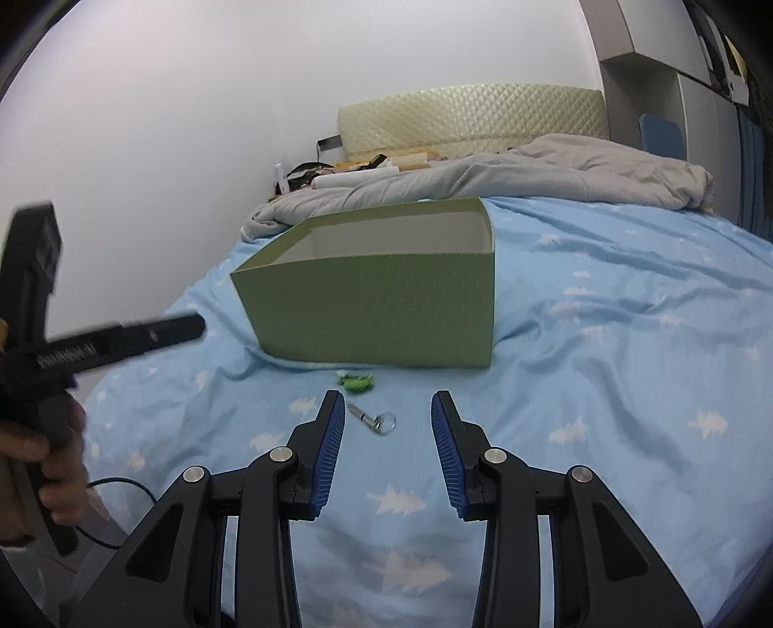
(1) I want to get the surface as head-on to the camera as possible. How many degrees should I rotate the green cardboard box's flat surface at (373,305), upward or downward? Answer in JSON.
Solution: {"turn": "up", "degrees": 31}
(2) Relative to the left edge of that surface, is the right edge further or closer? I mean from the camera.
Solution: Closer
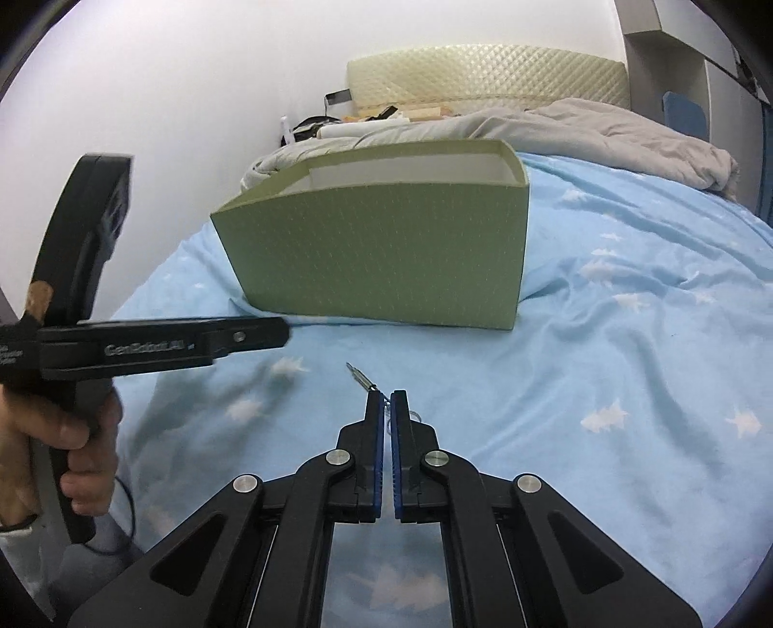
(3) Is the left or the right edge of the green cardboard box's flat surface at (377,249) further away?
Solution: The left edge
